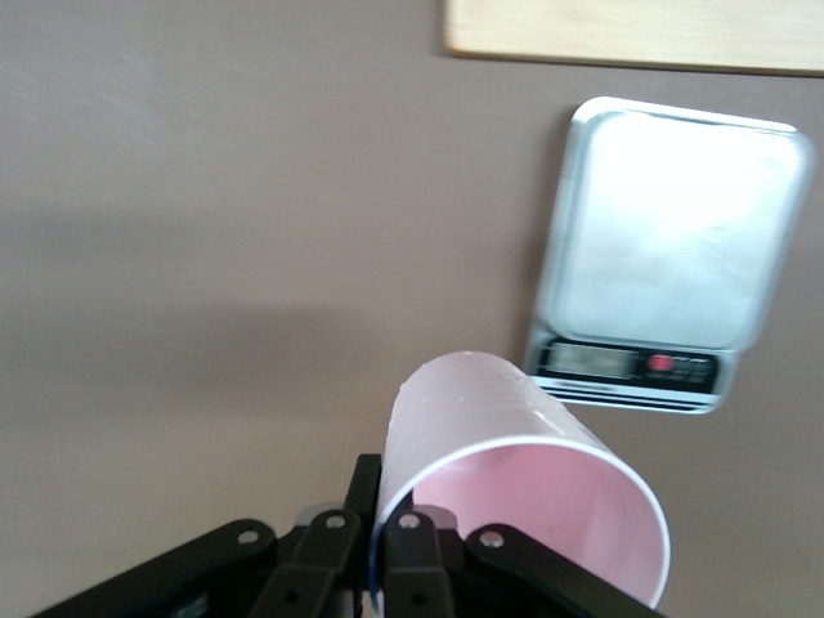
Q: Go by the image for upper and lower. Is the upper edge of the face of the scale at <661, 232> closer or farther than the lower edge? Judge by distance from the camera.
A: Closer.
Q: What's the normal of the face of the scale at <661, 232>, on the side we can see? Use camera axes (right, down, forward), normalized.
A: (0.02, 0.28, -0.96)
